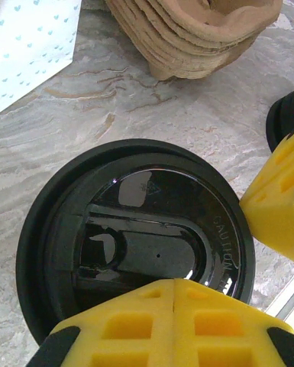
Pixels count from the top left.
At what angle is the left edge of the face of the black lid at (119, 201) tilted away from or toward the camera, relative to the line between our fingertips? 23 deg toward the camera
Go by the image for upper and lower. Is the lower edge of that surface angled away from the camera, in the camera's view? no
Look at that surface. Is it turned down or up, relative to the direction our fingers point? up
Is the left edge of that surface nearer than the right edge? yes
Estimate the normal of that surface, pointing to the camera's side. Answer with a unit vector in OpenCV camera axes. x=0.30, y=-0.23, z=-0.92
